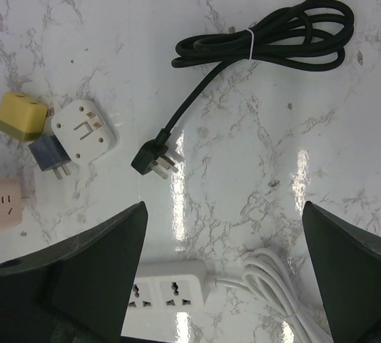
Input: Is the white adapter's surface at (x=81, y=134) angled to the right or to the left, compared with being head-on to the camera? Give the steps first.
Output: Normal (right, down, forward): [-0.26, 0.18, -0.95]
Result: left
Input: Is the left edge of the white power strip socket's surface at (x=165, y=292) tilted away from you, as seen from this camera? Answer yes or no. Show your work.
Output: Normal (right, down, forward): [-0.27, 0.18, -0.94]
Result: yes
